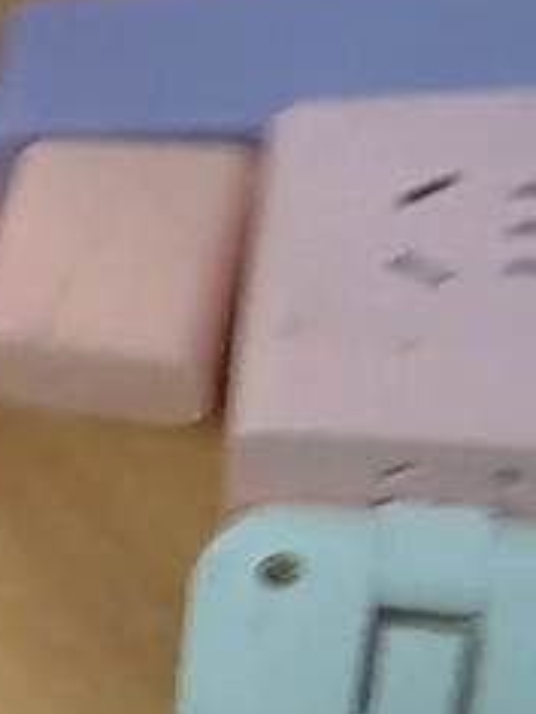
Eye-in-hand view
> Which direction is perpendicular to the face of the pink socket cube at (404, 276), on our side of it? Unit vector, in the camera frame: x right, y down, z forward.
x=0.02, y=-0.48, z=-0.88
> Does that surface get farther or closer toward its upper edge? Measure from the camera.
Farther
